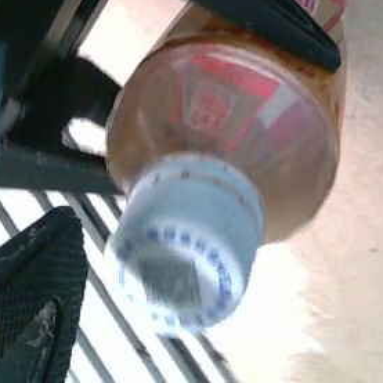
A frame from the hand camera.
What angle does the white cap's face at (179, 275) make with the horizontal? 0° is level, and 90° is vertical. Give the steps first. Normal (right, down, forward): [-0.24, 0.51, -0.83]
Up: [-0.25, 0.19, -0.95]
Result: 19 degrees
